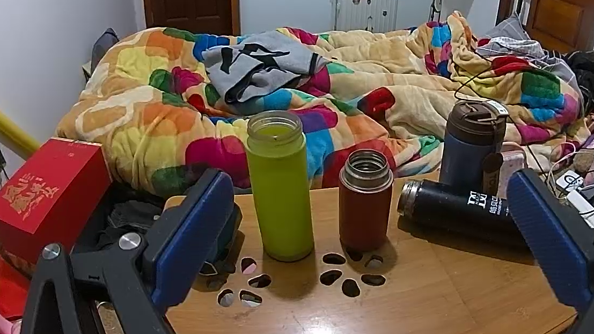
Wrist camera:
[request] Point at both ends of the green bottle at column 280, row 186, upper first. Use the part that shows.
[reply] column 273, row 110 and column 292, row 261
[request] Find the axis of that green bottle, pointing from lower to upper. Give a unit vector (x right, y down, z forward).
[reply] x=-0.06, y=-0.83, z=-0.56
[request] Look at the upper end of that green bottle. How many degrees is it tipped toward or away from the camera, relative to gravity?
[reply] 3° away.
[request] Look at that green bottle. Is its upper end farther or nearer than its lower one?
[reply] Nearer.
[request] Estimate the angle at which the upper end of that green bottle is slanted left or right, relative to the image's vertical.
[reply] 7° left.
